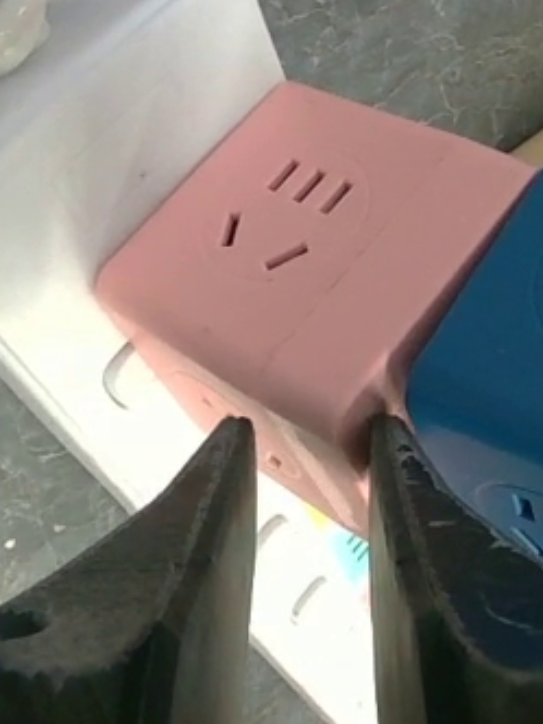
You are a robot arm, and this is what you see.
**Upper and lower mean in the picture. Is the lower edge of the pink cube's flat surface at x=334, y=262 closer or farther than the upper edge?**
closer

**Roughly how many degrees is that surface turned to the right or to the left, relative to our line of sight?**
17° to the left

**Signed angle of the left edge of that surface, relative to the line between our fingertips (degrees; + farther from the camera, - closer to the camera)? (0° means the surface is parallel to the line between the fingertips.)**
15

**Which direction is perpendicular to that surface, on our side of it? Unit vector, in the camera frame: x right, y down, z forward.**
x=-0.30, y=-0.50, z=-0.81

